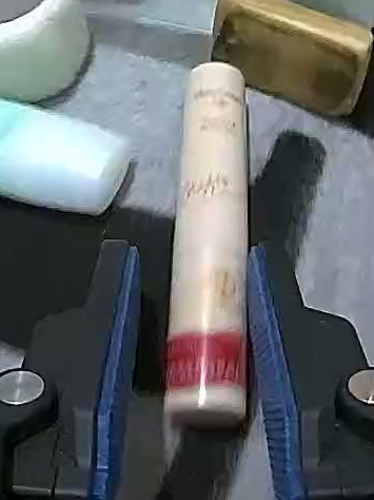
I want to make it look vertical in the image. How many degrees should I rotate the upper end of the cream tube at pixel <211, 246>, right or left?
Turn it 3 degrees left.
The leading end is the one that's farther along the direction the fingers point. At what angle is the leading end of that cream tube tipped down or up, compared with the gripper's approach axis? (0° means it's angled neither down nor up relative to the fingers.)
39 degrees up.
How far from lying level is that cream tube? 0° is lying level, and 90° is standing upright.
4 degrees.
